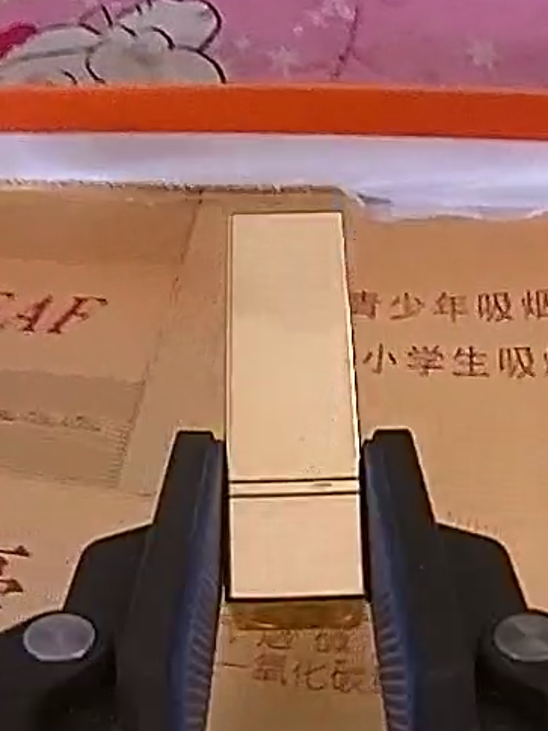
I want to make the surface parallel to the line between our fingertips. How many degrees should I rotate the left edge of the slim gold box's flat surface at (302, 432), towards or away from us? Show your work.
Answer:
Normal (right, down, forward): x=-0.07, y=-0.57, z=-0.82
Line between the fingertips: x=1.00, y=0.00, z=-0.02
Result: turn it towards us by 3 deg
